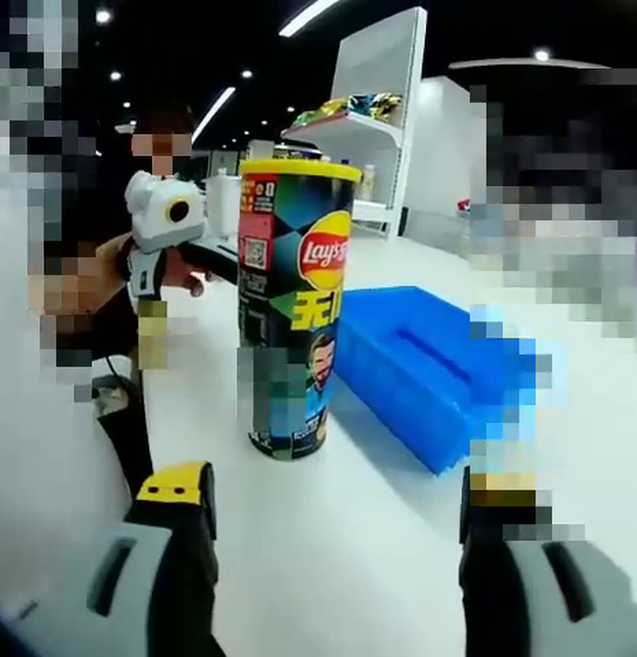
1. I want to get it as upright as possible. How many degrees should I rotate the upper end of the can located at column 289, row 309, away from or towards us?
0 degrees.
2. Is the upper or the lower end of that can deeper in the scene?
The lower end.
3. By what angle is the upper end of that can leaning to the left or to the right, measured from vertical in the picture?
0 degrees.
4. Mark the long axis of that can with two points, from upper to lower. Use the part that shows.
column 294, row 159 and column 294, row 459
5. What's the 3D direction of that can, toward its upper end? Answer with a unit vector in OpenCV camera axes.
[0.04, -0.89, -0.46]
